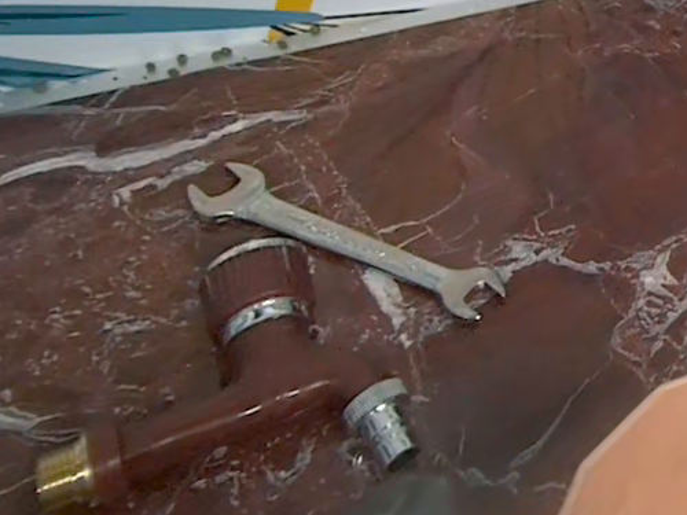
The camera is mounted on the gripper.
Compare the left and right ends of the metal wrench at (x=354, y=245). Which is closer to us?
right
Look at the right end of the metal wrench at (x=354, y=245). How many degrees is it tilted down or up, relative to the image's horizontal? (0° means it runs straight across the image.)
23 degrees down
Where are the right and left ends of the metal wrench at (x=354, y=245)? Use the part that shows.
(x=498, y=305) and (x=195, y=177)
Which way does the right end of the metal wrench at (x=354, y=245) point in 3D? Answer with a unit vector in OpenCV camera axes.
[0.83, 0.41, -0.38]
